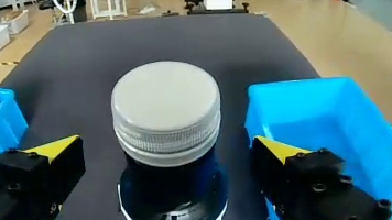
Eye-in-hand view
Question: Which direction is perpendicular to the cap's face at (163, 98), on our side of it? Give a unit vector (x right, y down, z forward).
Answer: (0.04, -0.67, -0.74)

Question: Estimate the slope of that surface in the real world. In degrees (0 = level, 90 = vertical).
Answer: 5 deg.

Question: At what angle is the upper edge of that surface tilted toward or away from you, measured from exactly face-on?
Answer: 45 deg away from me.

